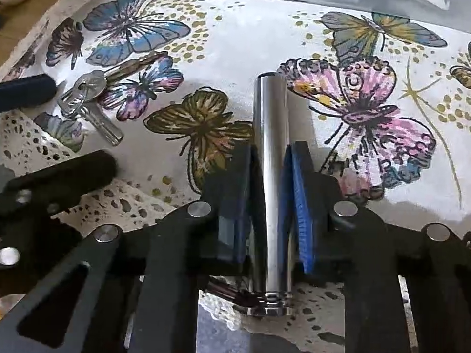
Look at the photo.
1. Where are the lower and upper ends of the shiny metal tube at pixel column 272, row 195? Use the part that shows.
column 271, row 315 and column 273, row 72
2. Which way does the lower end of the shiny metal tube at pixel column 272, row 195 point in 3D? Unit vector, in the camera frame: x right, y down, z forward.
(-0.06, 0.96, -0.28)
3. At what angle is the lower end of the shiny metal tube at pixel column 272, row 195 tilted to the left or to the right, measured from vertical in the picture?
0 degrees.
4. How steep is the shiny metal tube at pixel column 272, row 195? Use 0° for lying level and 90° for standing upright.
5 degrees.
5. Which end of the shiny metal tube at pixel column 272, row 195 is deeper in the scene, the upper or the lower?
The upper end.
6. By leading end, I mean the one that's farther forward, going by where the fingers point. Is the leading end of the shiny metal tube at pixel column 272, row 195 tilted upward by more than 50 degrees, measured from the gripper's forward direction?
No.
